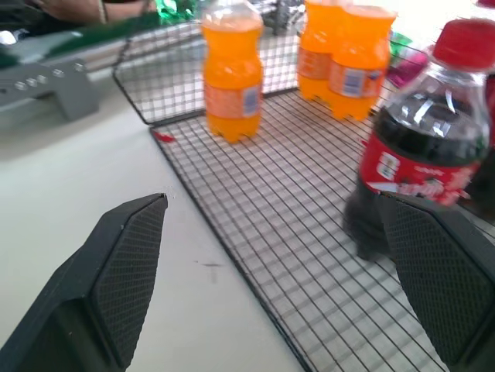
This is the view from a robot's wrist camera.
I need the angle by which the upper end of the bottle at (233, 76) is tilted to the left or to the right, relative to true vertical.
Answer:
0 degrees.
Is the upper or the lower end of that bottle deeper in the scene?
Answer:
Lower.
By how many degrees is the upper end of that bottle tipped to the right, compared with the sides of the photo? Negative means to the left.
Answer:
0
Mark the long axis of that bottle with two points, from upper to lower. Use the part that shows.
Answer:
(232, 0) and (233, 142)
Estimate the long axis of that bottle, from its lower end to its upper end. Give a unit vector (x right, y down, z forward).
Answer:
[0.02, -0.80, -0.60]
